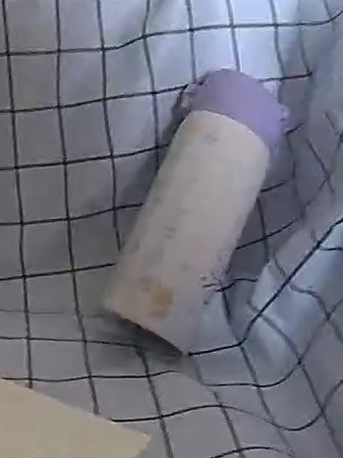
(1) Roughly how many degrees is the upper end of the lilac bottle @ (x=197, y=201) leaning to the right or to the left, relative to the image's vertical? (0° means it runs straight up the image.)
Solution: right by 25°
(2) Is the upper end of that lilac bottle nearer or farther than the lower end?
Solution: farther
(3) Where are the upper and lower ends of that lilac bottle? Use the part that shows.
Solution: (x=252, y=77) and (x=139, y=326)
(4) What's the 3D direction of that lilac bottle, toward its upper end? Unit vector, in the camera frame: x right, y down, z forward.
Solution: x=0.42, y=-0.85, z=0.31
